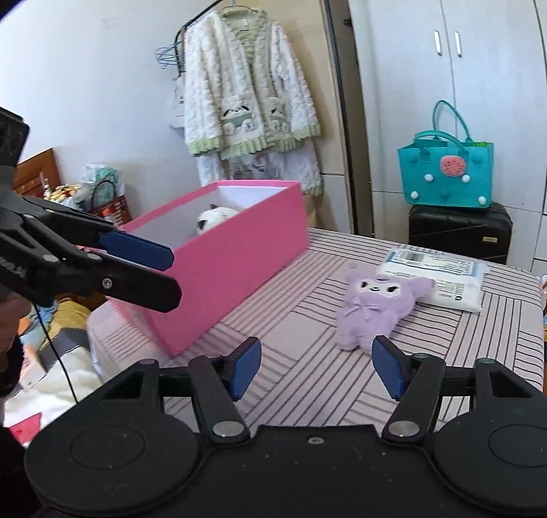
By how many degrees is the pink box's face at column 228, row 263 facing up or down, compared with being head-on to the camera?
14° down
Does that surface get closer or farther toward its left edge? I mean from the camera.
Closer
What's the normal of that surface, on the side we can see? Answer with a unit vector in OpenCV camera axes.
(0.76, 0.18, -0.62)
